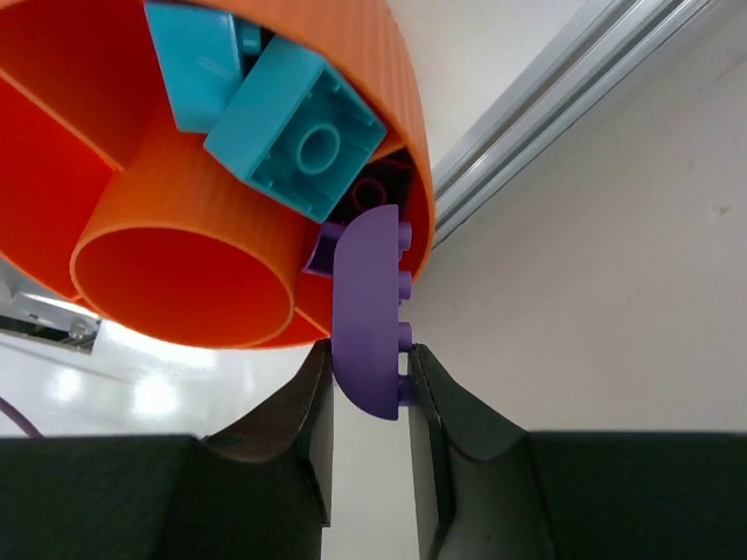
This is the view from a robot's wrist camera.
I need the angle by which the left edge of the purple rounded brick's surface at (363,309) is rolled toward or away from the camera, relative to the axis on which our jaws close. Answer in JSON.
{"direction": "away", "degrees": 1}

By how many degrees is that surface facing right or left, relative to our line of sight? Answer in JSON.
{"direction": "left", "degrees": 3}

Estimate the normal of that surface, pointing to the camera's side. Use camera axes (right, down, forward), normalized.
(-0.03, -0.04, -1.00)

